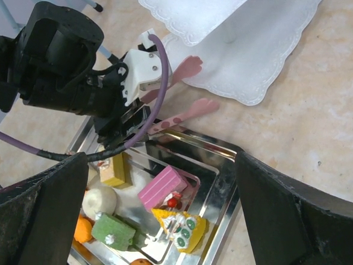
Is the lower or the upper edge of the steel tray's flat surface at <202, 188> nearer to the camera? lower
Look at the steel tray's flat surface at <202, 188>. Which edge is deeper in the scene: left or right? left
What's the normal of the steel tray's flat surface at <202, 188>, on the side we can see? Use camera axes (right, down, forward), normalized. [-0.43, -0.41, -0.81]
